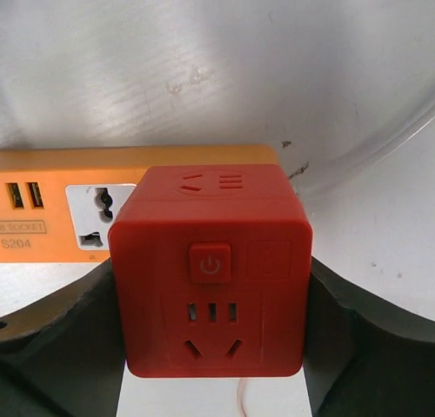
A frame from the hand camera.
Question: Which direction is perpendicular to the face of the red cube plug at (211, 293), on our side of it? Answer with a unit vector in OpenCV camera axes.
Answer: [-0.02, 0.33, -0.95]

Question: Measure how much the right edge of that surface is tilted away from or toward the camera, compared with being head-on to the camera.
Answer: 2° toward

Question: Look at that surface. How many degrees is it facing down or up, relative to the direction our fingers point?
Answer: 31° up

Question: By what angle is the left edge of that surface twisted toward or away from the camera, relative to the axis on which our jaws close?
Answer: 1° away

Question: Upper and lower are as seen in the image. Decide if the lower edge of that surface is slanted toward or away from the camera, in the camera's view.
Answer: away

